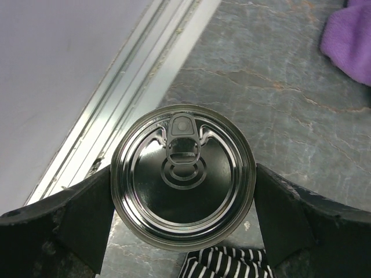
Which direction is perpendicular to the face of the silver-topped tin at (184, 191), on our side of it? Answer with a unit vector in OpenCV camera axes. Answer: (0.03, -0.10, -0.99)
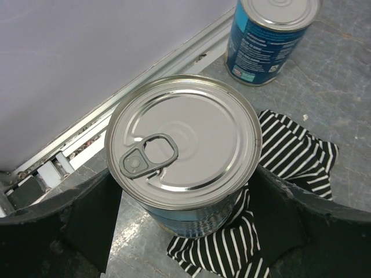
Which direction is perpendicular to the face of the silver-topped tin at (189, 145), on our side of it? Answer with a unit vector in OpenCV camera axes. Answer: (-0.06, -0.40, -0.91)
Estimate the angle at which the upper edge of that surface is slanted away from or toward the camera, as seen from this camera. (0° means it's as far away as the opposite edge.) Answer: Away by 22°.
